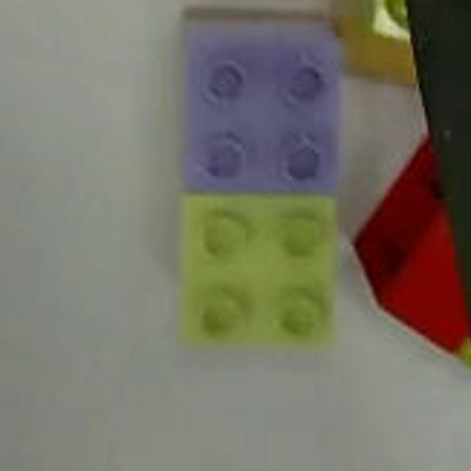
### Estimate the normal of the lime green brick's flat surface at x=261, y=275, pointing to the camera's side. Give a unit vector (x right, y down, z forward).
[0.08, 0.41, -0.91]

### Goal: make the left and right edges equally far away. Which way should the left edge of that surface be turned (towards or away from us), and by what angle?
turn it 6 degrees away from us

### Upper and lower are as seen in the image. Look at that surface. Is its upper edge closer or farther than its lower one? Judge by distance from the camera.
closer

